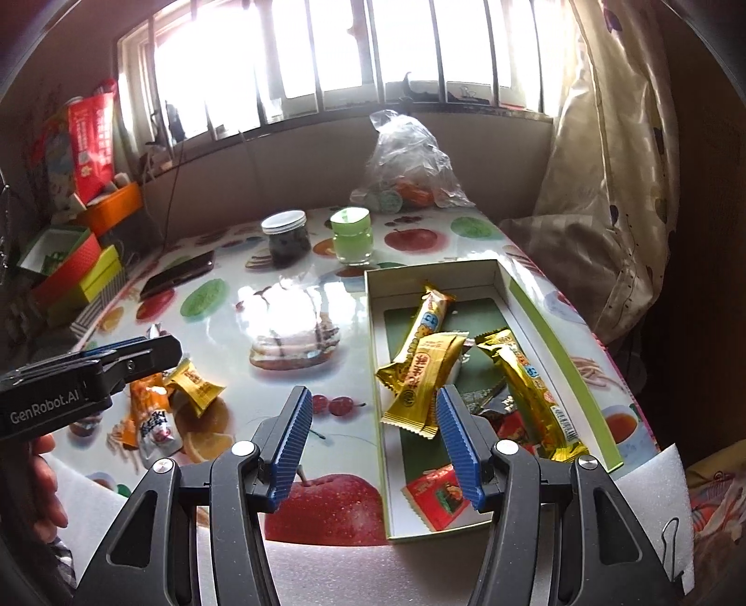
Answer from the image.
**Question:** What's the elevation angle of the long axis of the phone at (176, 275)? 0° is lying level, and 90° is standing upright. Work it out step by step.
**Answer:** Ends: right (216, 258); left (137, 293)
Axis, left to right (right, down, forward): [0.91, -0.32, 0.27]
Up: [-0.11, -0.79, -0.60]
Result: 0 degrees

